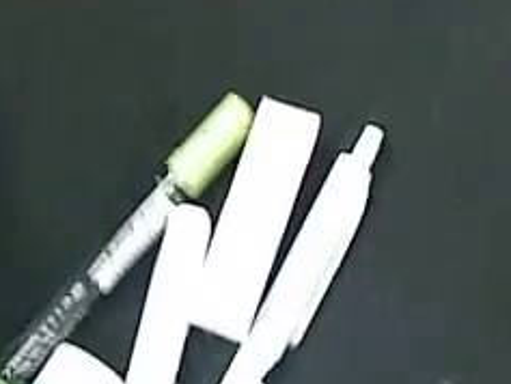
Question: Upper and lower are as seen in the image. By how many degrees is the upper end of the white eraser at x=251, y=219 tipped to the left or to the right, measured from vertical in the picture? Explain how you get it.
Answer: Ends: upper x=291, y=104; lower x=212, y=333
Result: right by 19 degrees

